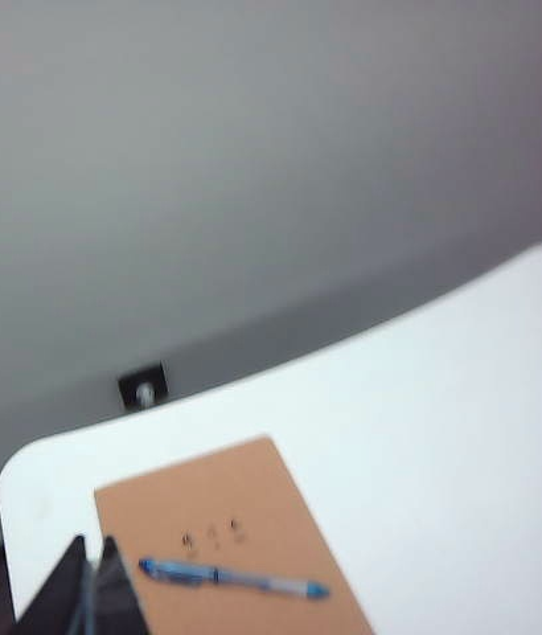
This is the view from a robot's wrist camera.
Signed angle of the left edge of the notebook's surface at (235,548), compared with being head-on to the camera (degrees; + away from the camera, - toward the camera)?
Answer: 4
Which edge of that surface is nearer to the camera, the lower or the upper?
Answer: lower
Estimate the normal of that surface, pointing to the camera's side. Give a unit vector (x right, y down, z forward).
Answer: x=-0.04, y=-0.78, z=-0.63
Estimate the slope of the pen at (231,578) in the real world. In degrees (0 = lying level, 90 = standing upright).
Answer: 3°
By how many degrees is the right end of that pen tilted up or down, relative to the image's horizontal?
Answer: 7° down
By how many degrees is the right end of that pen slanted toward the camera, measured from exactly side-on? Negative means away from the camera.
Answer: 4
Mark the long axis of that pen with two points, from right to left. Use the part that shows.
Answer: (328,590) and (138,567)
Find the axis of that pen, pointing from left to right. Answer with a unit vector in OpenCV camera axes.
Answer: x=1.00, y=0.03, z=-0.02
